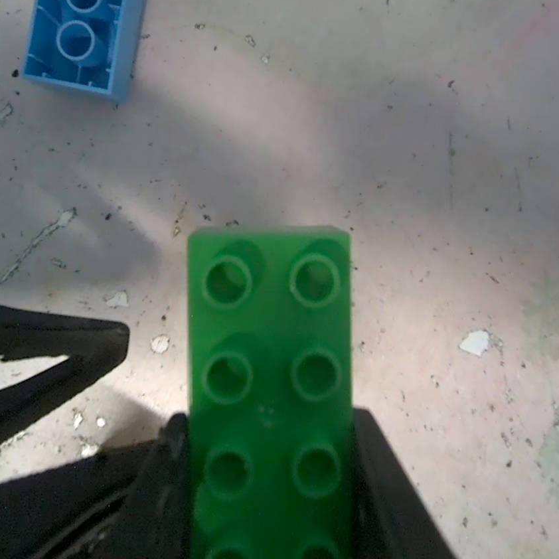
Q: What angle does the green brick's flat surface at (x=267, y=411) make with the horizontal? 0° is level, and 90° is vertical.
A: 4°
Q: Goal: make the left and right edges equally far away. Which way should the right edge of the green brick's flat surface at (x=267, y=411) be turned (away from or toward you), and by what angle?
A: 0°
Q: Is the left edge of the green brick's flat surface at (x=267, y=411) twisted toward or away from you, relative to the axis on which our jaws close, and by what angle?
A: 0°
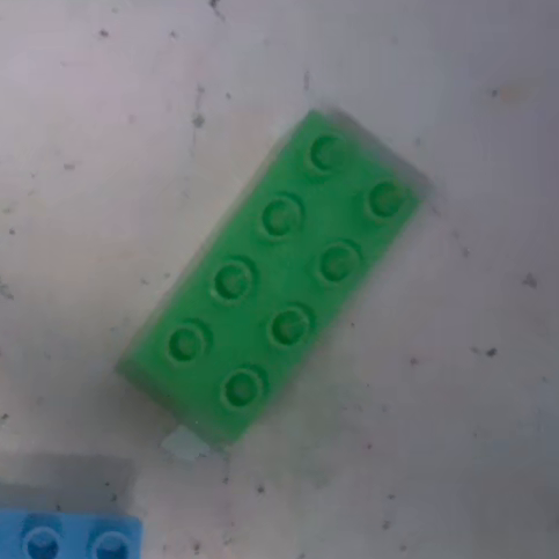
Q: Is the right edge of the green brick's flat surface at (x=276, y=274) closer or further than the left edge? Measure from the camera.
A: Further
